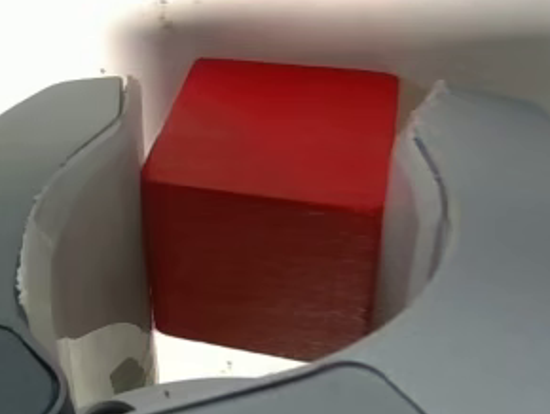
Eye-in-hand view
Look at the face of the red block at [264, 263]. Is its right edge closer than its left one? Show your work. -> Normal (right, down, forward): [-0.18, 0.56, -0.81]
Result: Yes.
